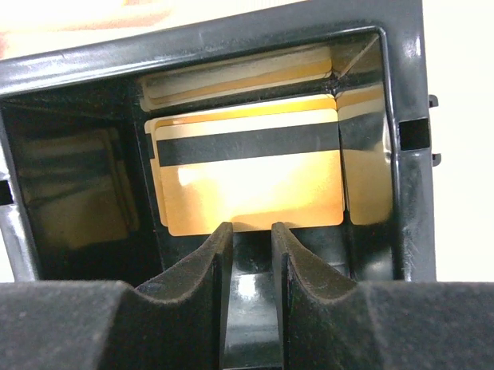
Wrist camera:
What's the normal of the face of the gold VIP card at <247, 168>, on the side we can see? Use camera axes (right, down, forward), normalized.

x=-0.12, y=0.15, z=-0.98

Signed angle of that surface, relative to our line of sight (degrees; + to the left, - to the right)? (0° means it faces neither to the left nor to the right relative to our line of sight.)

7

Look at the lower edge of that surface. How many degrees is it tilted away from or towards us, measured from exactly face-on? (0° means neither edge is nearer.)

6 deg away

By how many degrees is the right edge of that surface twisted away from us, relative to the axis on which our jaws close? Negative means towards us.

-5

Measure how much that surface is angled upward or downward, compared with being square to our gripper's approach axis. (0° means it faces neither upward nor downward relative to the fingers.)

41 deg up

